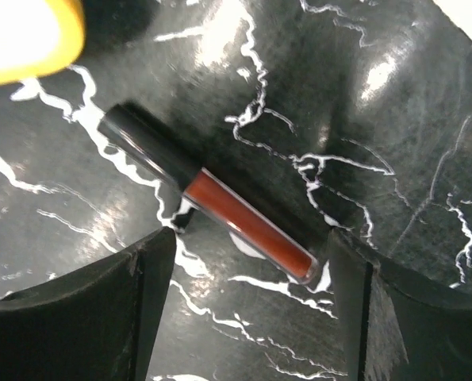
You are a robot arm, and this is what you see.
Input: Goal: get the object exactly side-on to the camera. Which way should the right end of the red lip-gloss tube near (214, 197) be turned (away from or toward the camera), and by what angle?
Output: Turn it toward the camera by 8 degrees.
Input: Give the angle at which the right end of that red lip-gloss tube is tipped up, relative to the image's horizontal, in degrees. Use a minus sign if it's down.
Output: -38
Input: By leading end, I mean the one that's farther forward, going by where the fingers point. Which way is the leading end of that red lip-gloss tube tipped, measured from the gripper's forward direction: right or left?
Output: Left.
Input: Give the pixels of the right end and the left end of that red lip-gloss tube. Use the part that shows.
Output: (314, 275) and (106, 113)
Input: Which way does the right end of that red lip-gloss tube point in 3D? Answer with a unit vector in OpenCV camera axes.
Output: (0.77, 0.62, 0.16)
